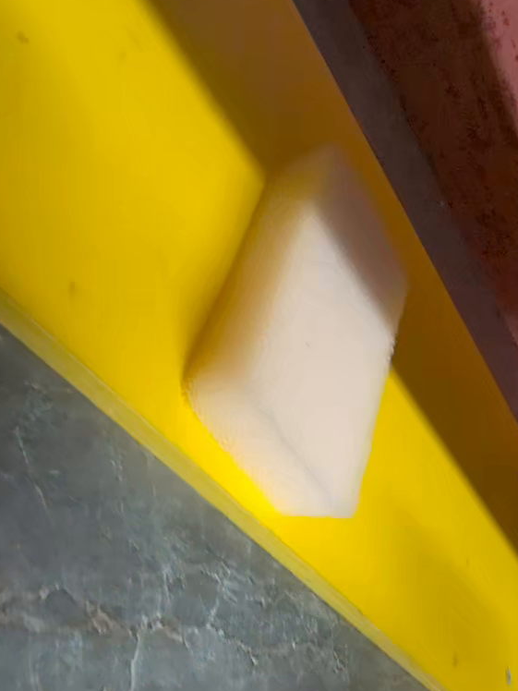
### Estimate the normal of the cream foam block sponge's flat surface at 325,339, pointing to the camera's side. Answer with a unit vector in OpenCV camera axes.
[0.76, -0.18, -0.63]

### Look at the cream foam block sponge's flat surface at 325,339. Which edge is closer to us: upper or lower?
Lower.

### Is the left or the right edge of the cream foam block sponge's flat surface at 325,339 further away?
Right.

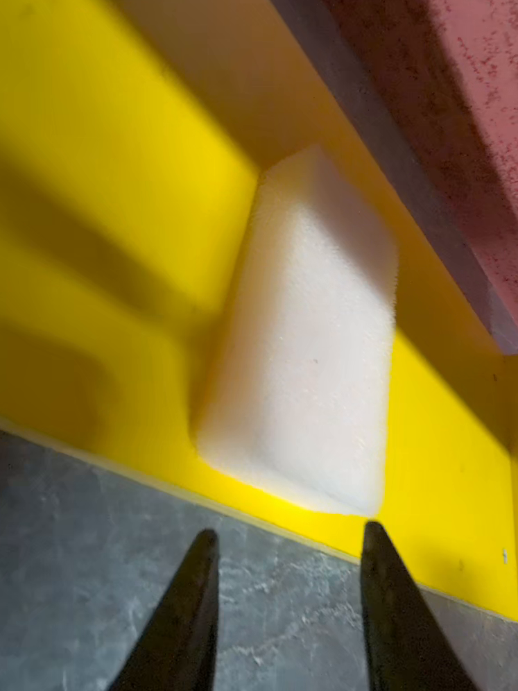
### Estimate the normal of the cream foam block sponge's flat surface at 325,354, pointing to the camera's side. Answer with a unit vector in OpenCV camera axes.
[0.72, -0.13, -0.68]

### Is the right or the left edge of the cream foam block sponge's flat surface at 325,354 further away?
Right.

